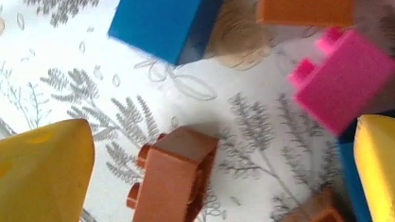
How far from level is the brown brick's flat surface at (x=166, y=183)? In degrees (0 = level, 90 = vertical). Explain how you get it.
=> Normal (right, down, forward): (-0.29, 0.25, -0.92)
Up: (-0.31, 0.20, -0.93)
Result: 3 deg
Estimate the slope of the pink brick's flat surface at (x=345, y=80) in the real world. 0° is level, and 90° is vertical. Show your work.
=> Normal (right, down, forward): (-0.30, 0.19, -0.93)
Up: (-0.31, 0.20, -0.93)
Result: 0 deg
